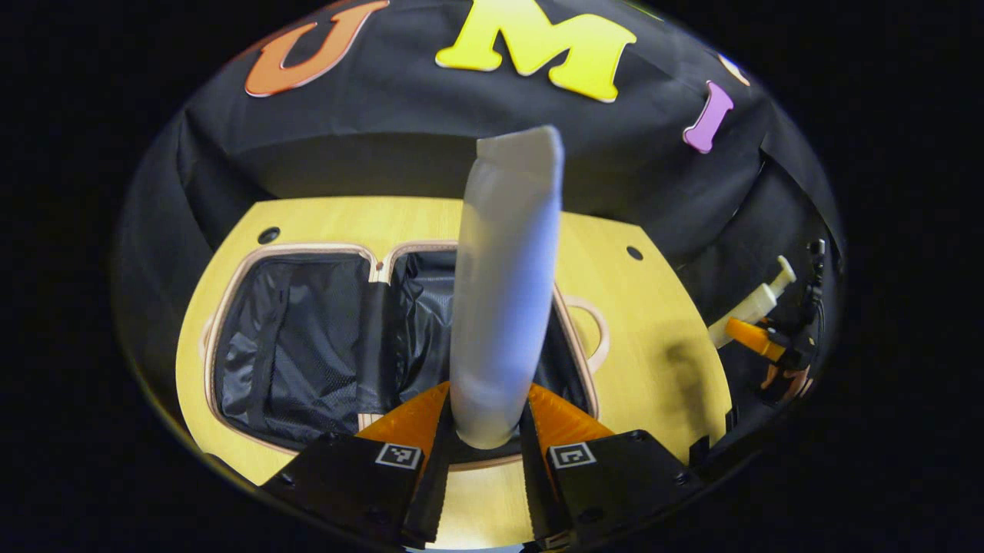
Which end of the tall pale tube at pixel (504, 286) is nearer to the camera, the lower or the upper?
Upper
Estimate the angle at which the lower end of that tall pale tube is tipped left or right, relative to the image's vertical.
Left by 7 degrees
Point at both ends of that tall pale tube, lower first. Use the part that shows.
(481, 449) and (521, 122)
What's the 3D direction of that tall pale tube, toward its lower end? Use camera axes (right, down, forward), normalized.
(-0.09, 0.96, 0.25)
